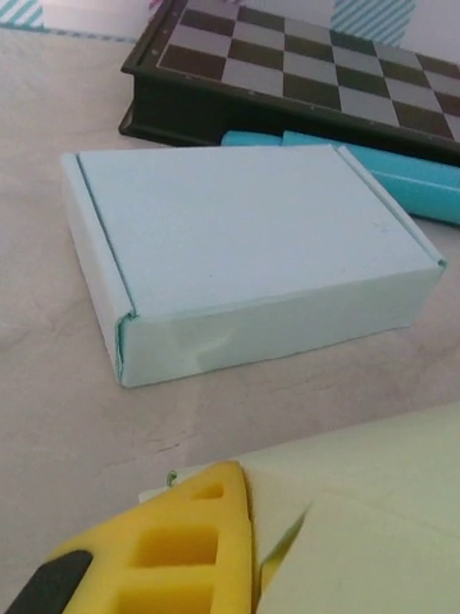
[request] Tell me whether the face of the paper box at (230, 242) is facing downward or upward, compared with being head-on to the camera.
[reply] upward
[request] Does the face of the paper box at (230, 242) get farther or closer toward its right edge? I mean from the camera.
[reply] farther
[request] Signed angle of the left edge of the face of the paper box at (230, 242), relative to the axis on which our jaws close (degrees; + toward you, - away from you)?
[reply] 13
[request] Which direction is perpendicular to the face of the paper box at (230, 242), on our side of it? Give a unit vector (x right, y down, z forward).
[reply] (0.19, -0.66, -0.72)
